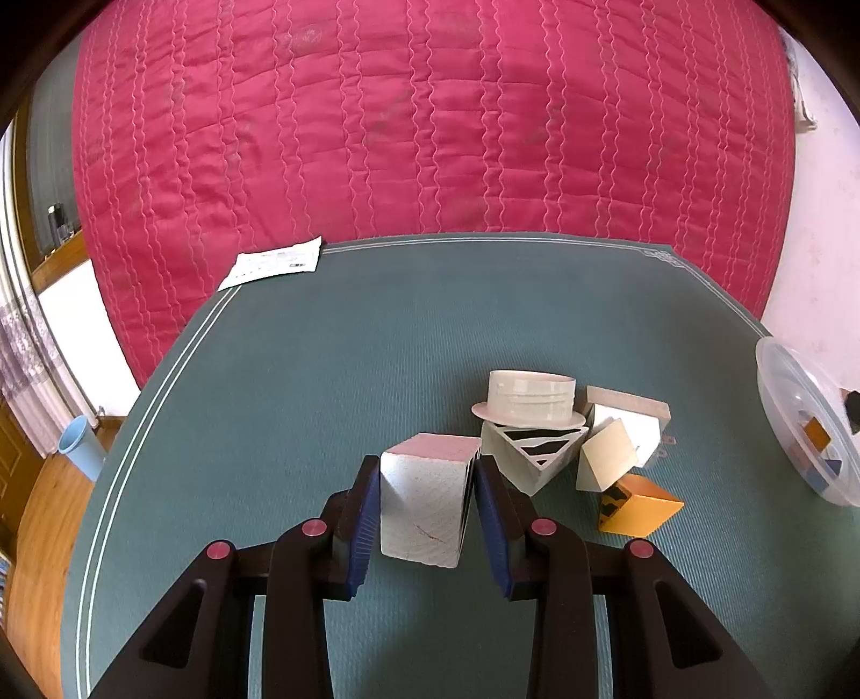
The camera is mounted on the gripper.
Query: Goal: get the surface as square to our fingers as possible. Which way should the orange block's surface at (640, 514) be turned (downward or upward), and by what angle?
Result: turn it 27° upward
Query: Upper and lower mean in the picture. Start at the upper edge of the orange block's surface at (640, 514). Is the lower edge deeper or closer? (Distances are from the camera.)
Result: deeper
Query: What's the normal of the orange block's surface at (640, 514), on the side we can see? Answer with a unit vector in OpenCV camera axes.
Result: x=-0.36, y=0.56, z=-0.74
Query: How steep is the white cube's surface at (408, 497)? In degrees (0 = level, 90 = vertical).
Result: 54°
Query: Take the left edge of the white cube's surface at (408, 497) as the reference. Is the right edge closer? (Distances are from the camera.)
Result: yes
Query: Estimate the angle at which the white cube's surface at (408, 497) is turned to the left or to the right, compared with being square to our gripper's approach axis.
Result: 20° to the left
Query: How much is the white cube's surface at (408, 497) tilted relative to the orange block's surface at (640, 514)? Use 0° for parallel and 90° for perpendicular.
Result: 35°
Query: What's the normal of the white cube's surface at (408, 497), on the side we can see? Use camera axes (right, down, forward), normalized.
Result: x=-0.32, y=0.00, z=-0.95
